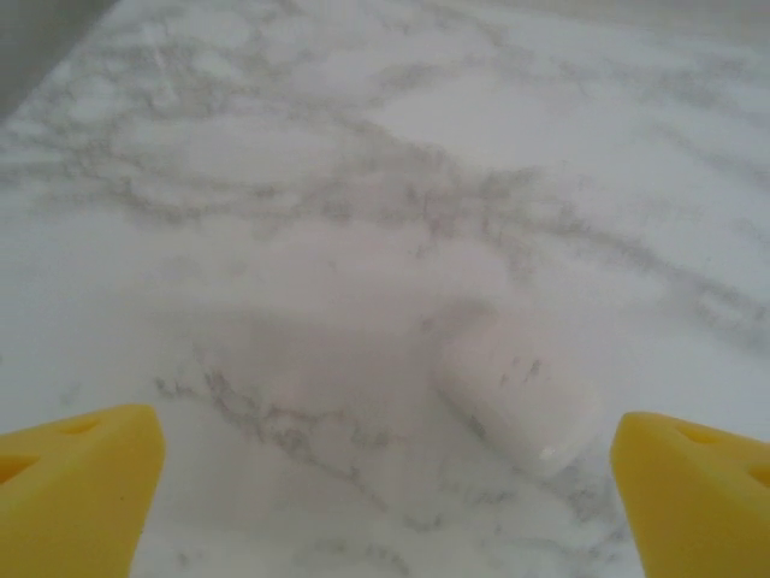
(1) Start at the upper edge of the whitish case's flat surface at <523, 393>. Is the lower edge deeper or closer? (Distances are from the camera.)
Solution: closer
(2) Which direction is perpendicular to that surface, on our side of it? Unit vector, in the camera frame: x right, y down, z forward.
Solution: x=0.07, y=-0.54, z=-0.84
